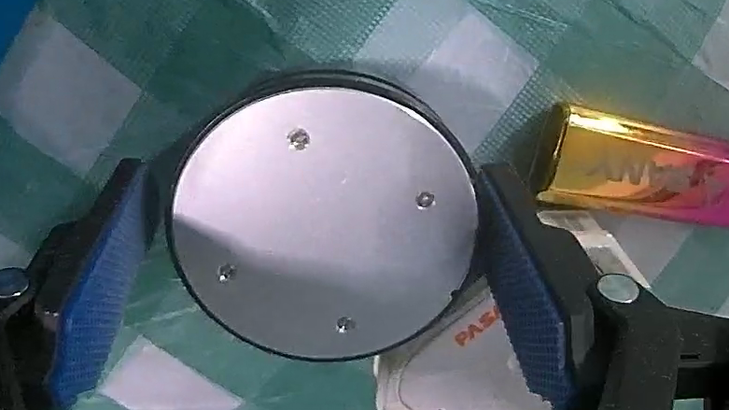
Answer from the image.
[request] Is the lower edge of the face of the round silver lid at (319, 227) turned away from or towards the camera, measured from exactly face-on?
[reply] Away.
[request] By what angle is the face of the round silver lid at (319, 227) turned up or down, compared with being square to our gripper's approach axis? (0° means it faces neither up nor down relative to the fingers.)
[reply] Up by 12 degrees.
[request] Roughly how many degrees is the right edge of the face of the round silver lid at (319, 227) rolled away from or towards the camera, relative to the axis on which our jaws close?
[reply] Towards by 1 degree.
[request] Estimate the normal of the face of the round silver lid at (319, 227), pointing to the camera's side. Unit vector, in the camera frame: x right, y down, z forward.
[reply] [0.07, 0.35, -0.93]
